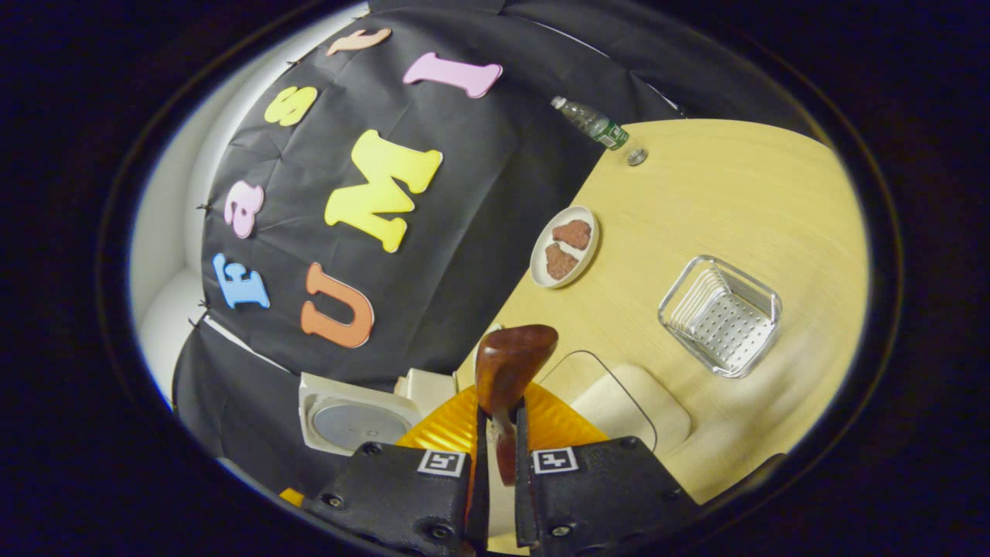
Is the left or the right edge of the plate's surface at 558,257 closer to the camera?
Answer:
the right edge
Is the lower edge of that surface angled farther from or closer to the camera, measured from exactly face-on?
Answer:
closer to the camera
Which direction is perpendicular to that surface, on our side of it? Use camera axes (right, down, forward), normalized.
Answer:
x=-0.86, y=-0.31, z=-0.40
